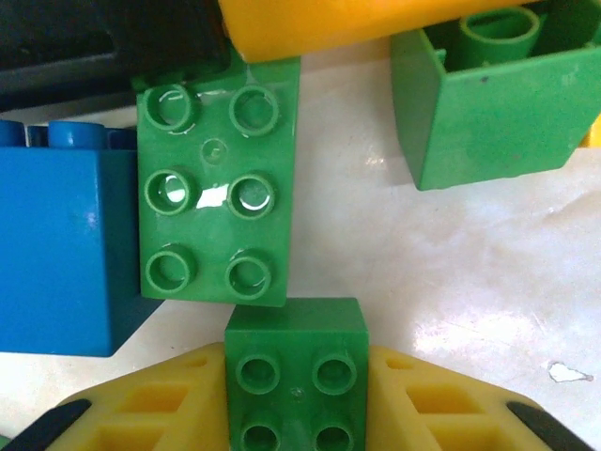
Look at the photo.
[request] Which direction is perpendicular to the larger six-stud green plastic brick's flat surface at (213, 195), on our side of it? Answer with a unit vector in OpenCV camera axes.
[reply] x=0.01, y=0.20, z=-0.98
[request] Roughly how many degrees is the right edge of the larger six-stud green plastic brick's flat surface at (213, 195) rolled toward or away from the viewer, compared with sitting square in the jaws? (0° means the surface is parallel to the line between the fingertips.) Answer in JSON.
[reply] {"direction": "none", "degrees": 0}
